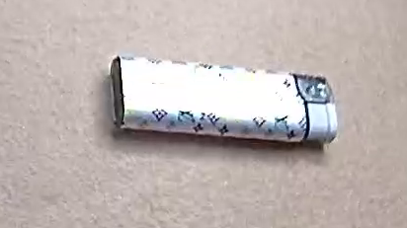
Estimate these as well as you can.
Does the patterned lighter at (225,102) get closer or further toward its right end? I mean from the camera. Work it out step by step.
Ends: right (338,115); left (109,91)
Axis, left to right (right, down, forward): [0.92, 0.08, 0.38]
Result: further
